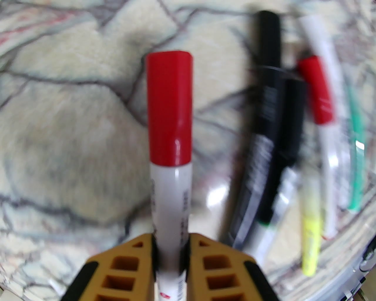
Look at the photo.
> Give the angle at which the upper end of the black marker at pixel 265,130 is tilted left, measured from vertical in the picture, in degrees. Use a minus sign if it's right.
-8
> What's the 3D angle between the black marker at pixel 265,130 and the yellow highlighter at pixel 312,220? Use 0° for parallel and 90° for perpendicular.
29°
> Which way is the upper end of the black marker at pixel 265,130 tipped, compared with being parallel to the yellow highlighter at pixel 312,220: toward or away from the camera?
away from the camera
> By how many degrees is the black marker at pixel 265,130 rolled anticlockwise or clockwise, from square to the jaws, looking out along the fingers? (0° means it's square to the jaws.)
clockwise by 5°
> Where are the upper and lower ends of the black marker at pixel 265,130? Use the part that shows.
270,11 and 235,248
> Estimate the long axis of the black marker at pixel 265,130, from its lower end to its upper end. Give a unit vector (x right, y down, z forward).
x=0.11, y=-0.96, z=-0.24
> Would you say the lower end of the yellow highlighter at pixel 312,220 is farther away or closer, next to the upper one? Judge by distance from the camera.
farther away
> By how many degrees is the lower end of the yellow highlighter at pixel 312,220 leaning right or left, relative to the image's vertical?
left by 1°
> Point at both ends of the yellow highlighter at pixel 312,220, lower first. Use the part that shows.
307,276 and 308,163
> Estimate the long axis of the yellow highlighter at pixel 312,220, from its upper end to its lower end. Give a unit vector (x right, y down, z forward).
x=0.39, y=0.89, z=0.24
